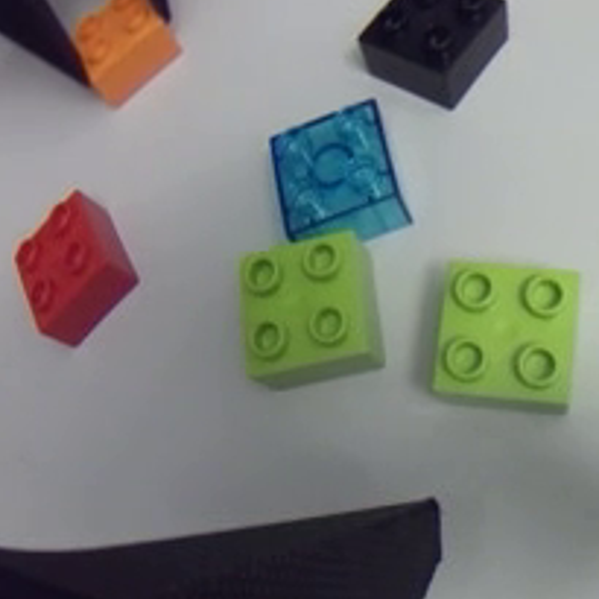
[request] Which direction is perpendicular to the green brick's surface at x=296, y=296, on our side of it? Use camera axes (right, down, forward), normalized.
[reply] (-0.35, -0.29, -0.89)
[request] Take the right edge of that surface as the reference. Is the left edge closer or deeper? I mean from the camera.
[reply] Deeper.
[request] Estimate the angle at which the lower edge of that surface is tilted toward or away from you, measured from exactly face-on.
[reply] Toward me by 18°.
